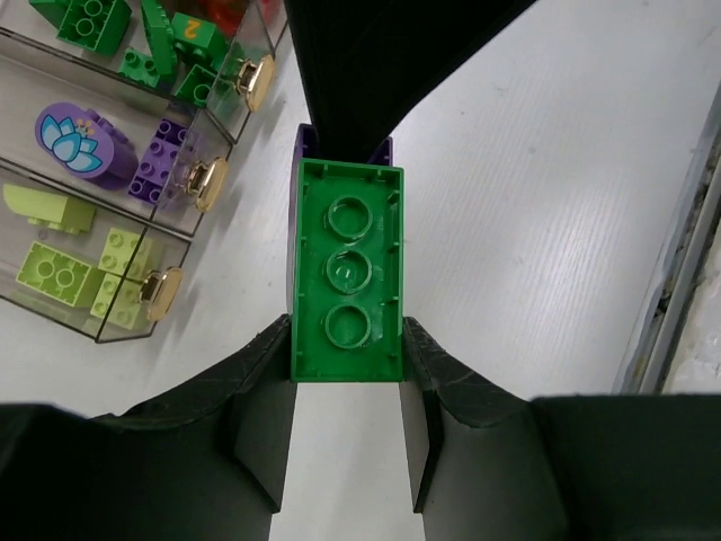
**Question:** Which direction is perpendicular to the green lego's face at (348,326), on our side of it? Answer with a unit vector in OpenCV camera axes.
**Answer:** (0.18, -0.20, -0.96)

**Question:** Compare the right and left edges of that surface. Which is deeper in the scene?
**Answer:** The right edge.

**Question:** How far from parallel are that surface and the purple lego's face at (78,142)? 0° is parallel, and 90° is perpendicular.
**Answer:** 13°.

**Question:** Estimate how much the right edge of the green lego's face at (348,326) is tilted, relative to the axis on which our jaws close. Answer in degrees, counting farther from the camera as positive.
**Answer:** 11

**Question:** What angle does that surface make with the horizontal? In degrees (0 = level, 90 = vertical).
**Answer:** 14°.

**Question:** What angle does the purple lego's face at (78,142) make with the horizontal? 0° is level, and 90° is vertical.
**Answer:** 2°.

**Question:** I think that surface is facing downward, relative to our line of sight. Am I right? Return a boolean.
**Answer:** False

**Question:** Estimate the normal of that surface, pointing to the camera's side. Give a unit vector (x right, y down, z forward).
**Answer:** (0.00, -0.07, -1.00)

